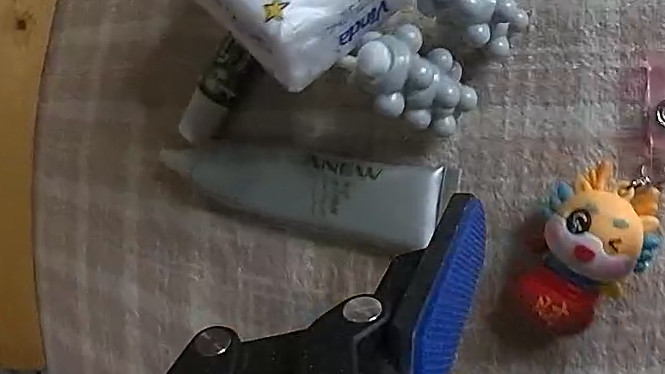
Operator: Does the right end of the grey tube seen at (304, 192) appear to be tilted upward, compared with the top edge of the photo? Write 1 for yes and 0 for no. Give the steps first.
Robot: Ends: right (453, 220); left (160, 154)
Result: 0
